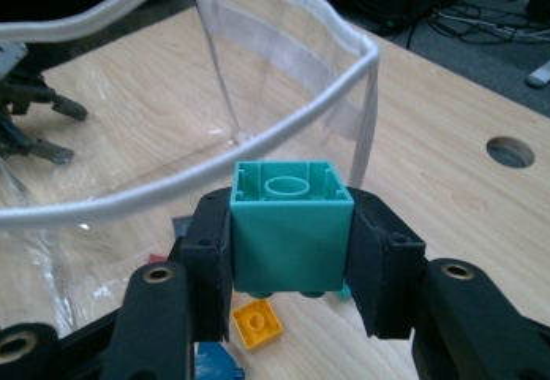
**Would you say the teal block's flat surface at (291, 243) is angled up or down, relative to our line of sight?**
Down

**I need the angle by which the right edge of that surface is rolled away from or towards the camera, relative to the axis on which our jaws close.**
0°

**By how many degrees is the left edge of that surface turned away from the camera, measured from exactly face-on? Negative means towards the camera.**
-6

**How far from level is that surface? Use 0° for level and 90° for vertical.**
56°

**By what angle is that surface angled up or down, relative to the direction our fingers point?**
2° down

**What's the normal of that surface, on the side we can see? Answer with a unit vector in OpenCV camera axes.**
[0.05, 0.33, -0.94]

